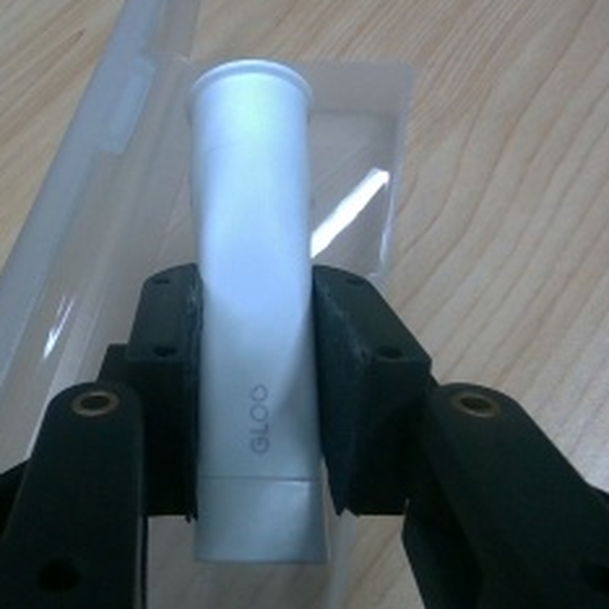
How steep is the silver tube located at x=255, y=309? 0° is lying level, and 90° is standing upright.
9°.
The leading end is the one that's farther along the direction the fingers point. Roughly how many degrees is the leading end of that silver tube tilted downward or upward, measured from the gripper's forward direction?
54° up.
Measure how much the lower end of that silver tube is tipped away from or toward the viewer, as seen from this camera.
21° toward.
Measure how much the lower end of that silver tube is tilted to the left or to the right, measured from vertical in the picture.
1° right.
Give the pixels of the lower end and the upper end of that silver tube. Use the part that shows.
x=259, y=562 and x=251, y=60
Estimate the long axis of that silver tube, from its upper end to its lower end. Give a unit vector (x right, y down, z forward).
[0.04, 0.95, -0.30]
